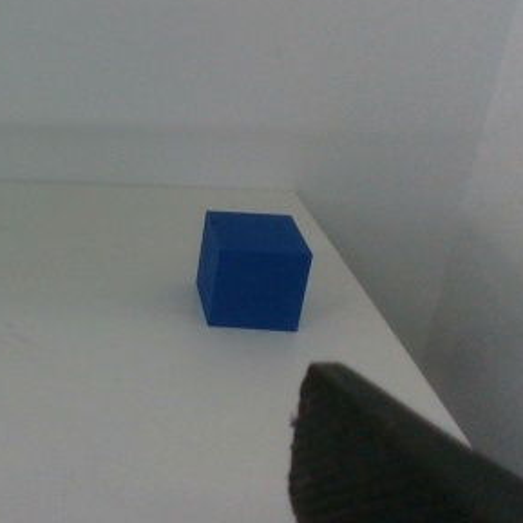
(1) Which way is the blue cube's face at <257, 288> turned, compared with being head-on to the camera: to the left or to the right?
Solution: right
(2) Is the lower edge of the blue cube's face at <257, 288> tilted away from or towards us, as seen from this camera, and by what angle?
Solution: 31 deg away
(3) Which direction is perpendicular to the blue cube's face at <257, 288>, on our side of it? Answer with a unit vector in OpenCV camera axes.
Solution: [0.20, 0.48, -0.85]
